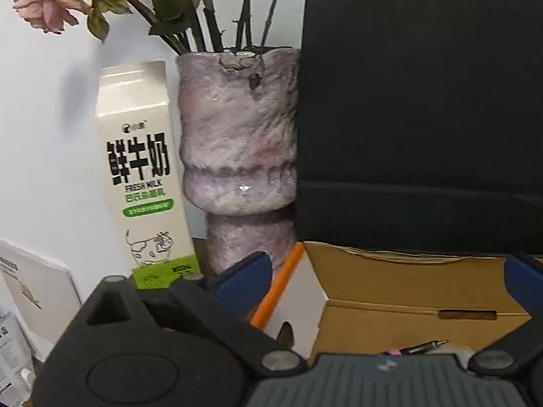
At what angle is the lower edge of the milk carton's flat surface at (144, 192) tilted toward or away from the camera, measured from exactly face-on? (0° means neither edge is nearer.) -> Away by 20°
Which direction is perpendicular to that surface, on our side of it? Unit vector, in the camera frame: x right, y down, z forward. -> [0.30, 0.36, -0.88]
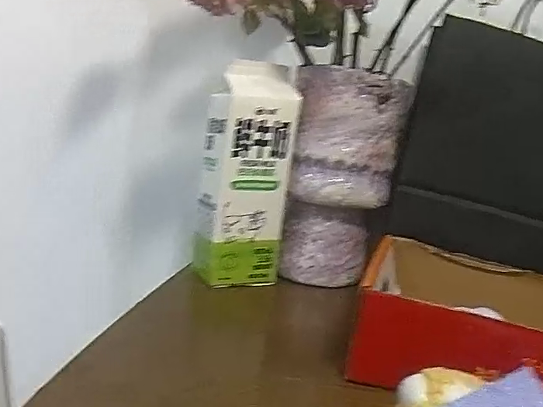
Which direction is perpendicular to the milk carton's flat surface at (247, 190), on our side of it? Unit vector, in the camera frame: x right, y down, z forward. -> [0.38, 0.17, -0.91]
